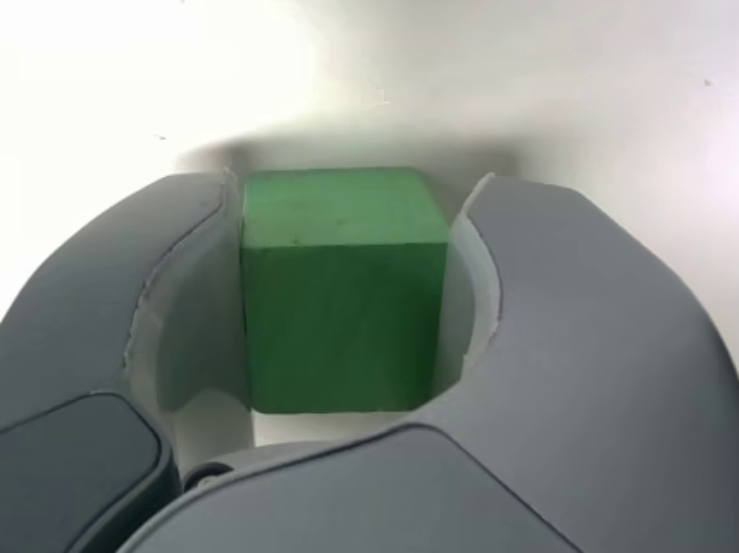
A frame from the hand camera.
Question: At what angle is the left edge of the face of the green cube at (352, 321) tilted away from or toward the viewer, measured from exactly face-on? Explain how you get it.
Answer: Normal (right, down, forward): x=0.17, y=0.39, z=-0.90
Result: 9 degrees toward the viewer

